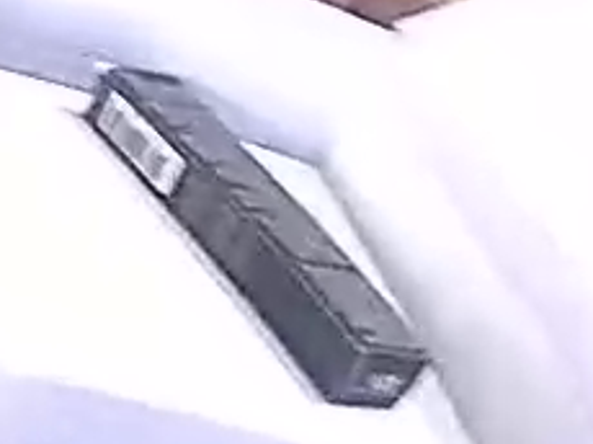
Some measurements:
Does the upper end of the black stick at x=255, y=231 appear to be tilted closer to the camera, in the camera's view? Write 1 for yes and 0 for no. 0
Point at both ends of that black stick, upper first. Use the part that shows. x=105, y=67 and x=392, y=406
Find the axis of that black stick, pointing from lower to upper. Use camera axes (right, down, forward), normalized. [-0.50, -0.63, 0.59]
